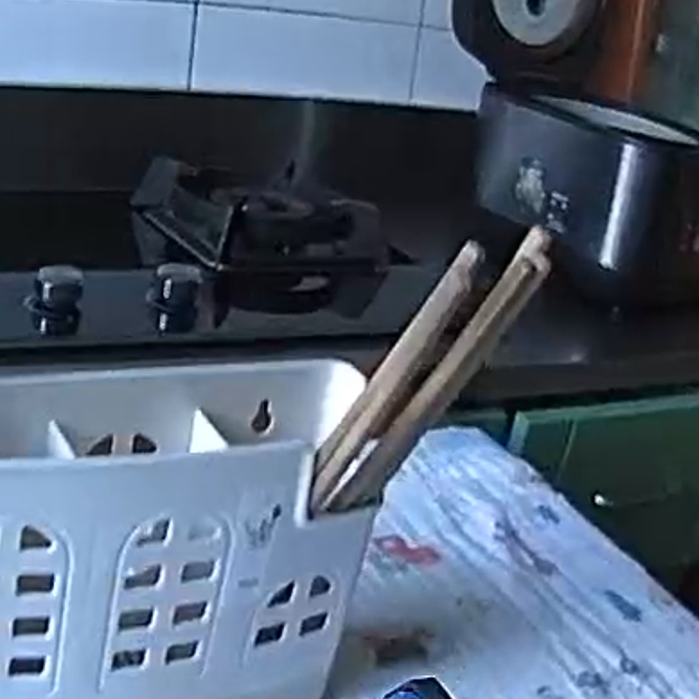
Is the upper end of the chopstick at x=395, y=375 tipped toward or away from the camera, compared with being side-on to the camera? toward the camera
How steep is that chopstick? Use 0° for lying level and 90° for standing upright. 67 degrees
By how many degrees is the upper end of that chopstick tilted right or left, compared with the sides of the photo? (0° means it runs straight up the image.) 35 degrees right
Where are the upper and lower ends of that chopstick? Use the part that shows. x=482, y=247 and x=304, y=500
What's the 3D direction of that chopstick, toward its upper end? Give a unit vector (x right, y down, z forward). x=0.51, y=-0.73, z=-0.46
